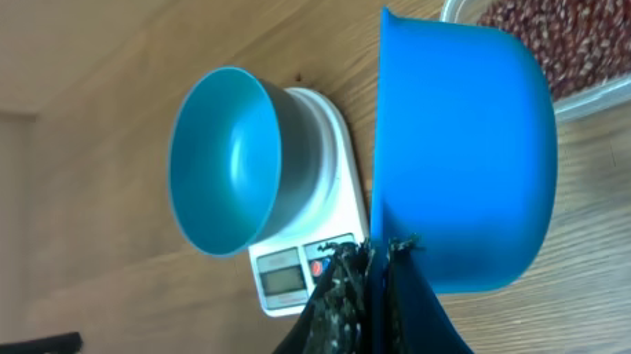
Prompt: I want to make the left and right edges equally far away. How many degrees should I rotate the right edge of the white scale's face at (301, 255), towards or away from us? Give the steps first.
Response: Normal (right, down, forward): (-0.67, 0.10, -0.74)
Result: Turn it away from us by 45 degrees

